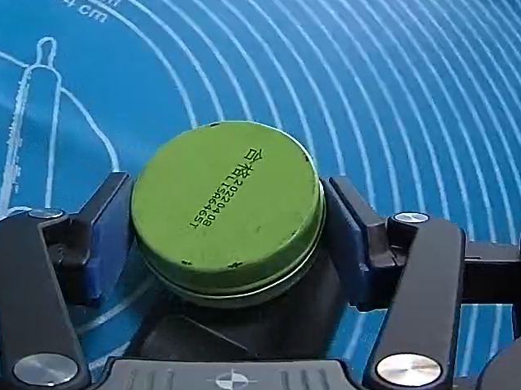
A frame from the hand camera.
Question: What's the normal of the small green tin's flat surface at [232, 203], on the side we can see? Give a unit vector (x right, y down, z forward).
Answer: (-0.09, -0.51, -0.86)

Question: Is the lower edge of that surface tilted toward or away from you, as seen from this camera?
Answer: Toward.

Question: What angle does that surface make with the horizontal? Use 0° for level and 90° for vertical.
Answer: 23 degrees.

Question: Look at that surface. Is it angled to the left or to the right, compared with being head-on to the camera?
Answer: Left.

